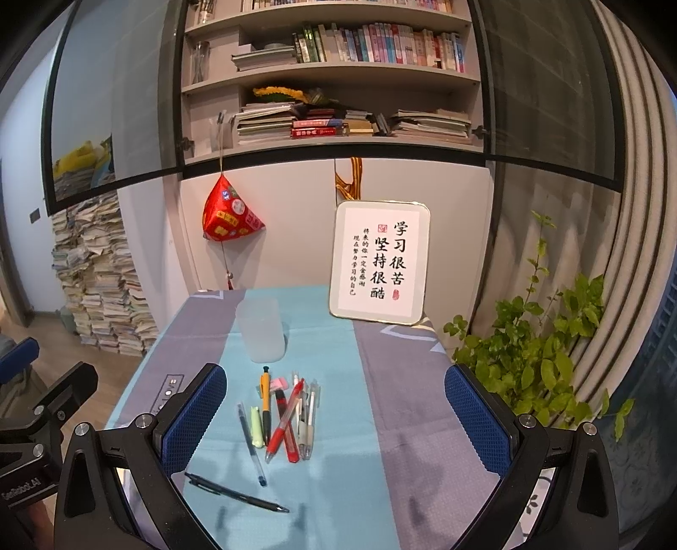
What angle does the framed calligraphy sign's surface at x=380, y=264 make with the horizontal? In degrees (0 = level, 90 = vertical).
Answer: 65 degrees
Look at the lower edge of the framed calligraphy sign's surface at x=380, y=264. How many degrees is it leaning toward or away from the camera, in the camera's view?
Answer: toward the camera by 2 degrees
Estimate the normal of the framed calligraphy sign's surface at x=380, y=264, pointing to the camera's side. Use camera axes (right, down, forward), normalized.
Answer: (-0.25, 0.00, -0.97)
